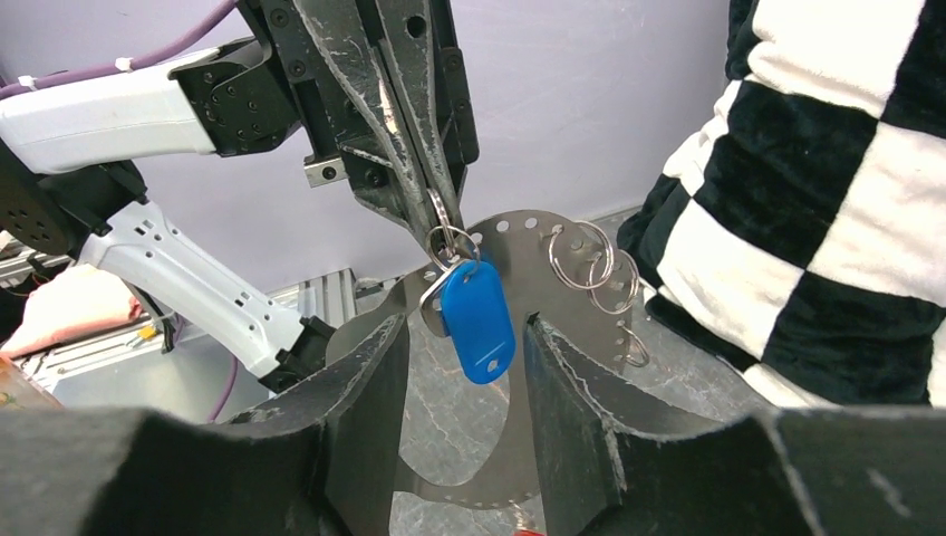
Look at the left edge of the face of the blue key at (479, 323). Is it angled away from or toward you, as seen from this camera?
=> Toward me.
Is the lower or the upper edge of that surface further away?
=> The lower edge.
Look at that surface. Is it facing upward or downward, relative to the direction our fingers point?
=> Upward.
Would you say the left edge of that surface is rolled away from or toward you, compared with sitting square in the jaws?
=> Toward me.
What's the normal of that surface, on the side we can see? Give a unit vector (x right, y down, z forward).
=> x=0.28, y=0.20, z=-0.94
